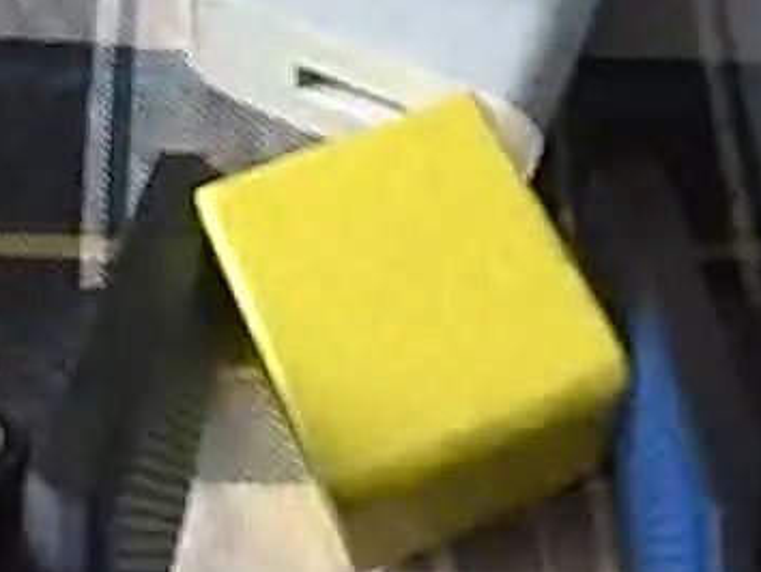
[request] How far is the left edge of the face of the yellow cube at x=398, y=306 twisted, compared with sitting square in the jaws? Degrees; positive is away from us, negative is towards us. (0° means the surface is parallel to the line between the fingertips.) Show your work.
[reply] Normal (right, down, forward): (-0.07, -0.31, -0.95)
Line between the fingertips: (1.00, 0.00, 0.00)
Result: 4
